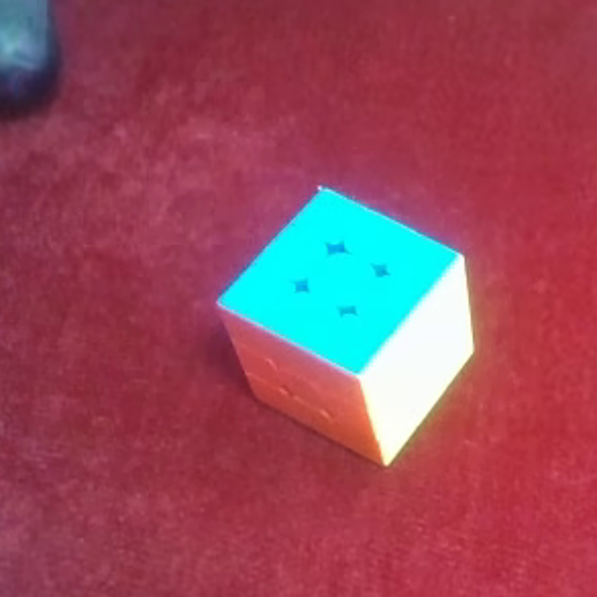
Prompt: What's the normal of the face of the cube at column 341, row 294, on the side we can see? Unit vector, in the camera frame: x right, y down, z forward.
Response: x=-0.18, y=-0.62, z=-0.76

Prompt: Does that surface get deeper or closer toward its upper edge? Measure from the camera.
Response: Deeper

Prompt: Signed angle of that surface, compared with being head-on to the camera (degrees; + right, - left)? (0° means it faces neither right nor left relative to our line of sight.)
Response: -12

